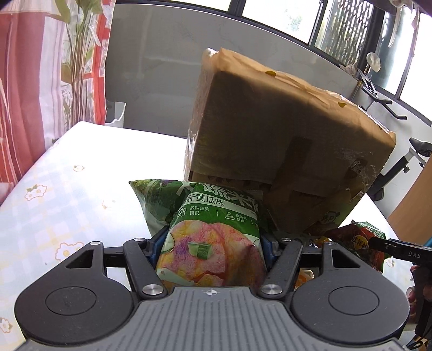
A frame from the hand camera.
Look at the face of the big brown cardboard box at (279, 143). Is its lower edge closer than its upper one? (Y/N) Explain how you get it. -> Normal (right, down, forward): (0.05, 0.61, -0.79)
Result: N
